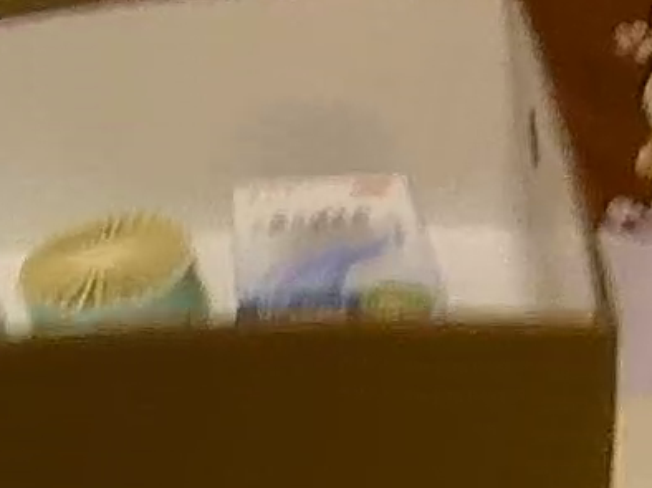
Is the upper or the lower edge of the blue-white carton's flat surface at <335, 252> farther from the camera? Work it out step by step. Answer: Normal (right, down, forward): x=-0.07, y=-0.87, z=-0.50
Result: upper
